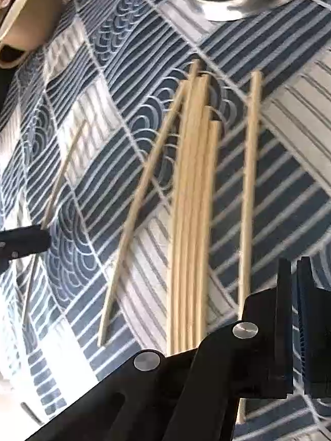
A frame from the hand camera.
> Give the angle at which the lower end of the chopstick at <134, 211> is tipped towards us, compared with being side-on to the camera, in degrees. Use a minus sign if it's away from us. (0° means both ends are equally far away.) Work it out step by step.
Ends: lower <99, 347>; upper <187, 79>
Axis, upper to lower (right, down, forward): x=-0.33, y=0.92, z=0.18
Result: -13
